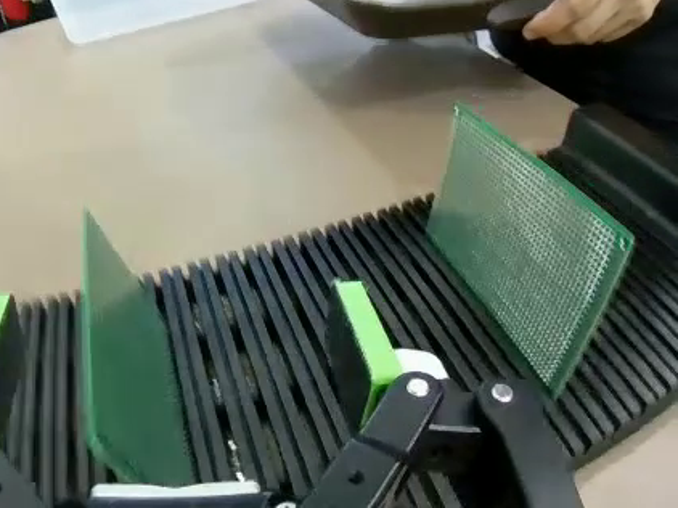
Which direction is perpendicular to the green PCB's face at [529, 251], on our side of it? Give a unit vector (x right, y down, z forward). (-0.91, 0.09, -0.40)
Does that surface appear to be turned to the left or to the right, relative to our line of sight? left
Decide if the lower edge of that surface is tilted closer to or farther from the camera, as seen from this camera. farther
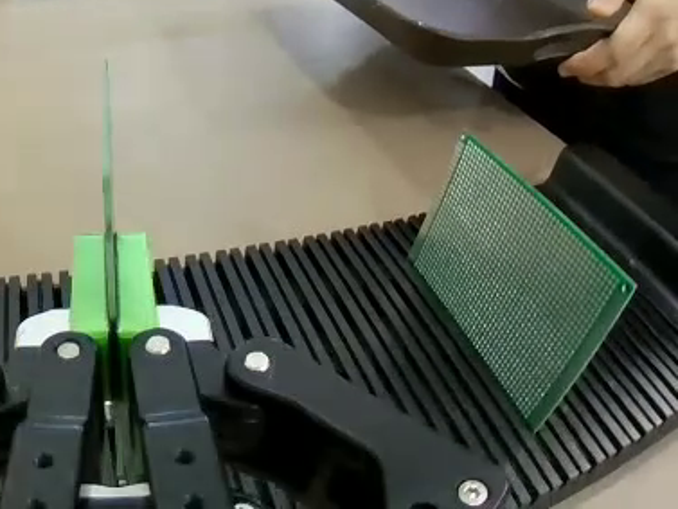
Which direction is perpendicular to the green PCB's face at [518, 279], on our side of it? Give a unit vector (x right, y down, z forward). (-0.84, -0.01, -0.54)
